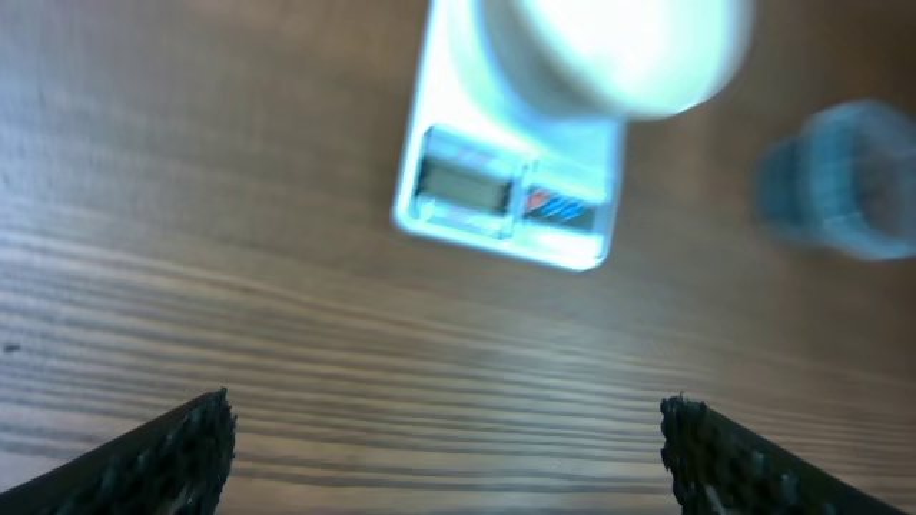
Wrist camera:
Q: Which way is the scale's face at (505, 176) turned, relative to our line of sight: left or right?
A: right
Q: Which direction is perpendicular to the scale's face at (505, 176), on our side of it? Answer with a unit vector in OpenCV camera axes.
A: [0.41, 0.03, -0.91]
